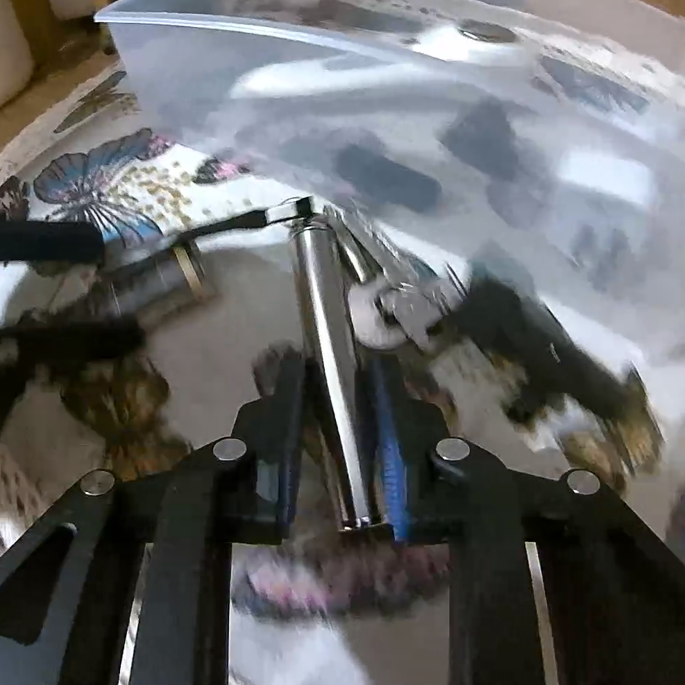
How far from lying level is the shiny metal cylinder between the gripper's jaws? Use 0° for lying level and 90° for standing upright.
0 degrees

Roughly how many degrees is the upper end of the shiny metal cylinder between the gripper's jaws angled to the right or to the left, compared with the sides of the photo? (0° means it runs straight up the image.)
8 degrees left

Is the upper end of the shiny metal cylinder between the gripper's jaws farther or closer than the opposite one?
Farther

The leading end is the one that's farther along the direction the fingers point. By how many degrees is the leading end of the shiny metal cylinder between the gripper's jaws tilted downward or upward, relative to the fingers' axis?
41 degrees up

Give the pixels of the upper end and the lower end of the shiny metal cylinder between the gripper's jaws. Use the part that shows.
(x=315, y=216) and (x=358, y=529)

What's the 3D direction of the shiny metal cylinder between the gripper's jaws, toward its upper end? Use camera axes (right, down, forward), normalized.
[-0.13, -0.90, 0.41]

